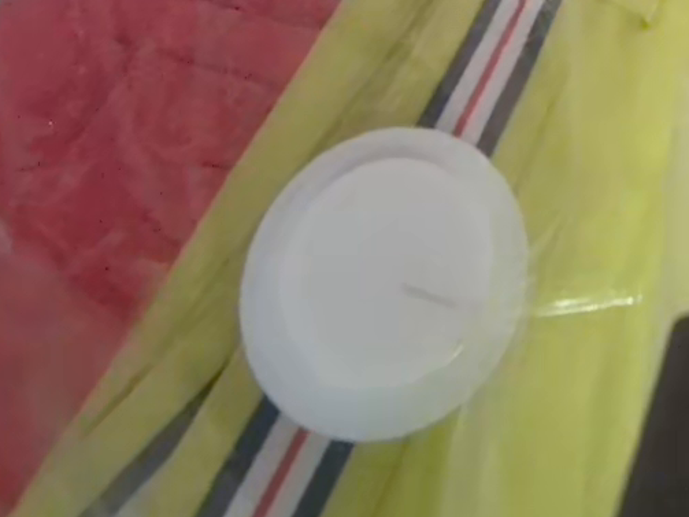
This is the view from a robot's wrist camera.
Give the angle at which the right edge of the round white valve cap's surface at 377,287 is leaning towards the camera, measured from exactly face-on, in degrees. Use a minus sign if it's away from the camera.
2

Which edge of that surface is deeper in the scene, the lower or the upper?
The upper edge.

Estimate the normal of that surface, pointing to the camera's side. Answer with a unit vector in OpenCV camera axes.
(-0.06, -0.22, -0.97)

